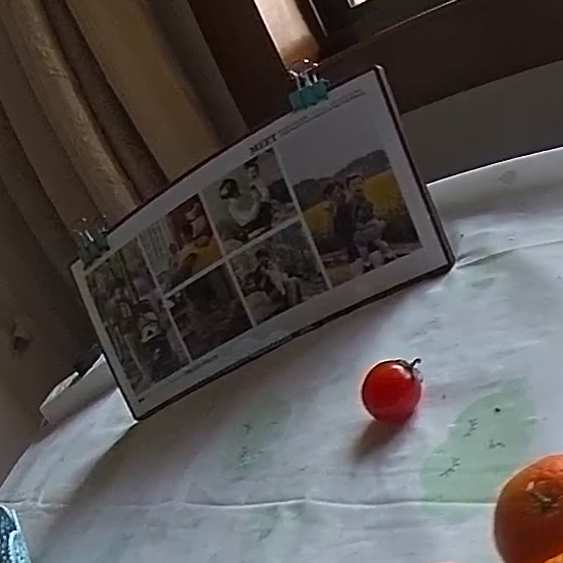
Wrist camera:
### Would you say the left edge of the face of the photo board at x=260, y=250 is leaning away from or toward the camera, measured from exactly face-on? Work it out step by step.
Normal (right, down, forward): x=-0.42, y=0.16, z=-0.89
Result: Away

